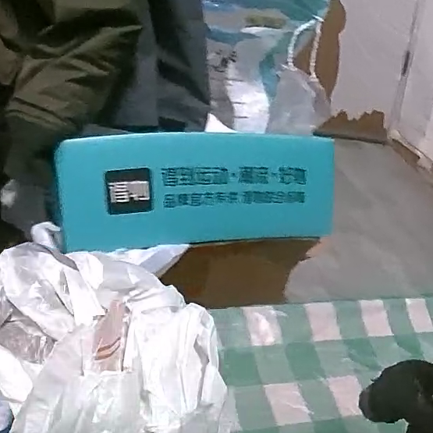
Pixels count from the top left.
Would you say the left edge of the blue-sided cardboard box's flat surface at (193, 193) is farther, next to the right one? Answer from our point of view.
No.
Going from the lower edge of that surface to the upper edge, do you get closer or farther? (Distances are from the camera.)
Closer.
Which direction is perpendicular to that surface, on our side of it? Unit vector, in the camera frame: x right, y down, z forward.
x=0.40, y=0.21, z=-0.89
